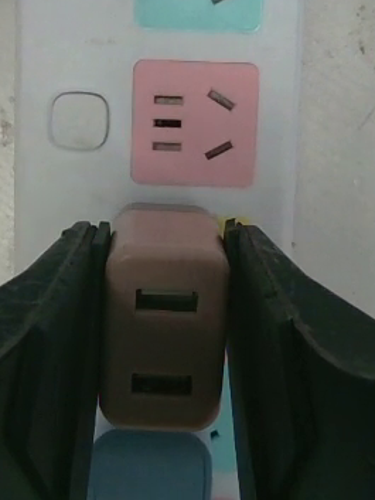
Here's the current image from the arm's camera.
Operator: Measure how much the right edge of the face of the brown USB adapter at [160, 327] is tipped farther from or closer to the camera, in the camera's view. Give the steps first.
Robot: Normal (right, down, forward): (0.06, 0.25, -0.96)
Result: 1 degree farther.
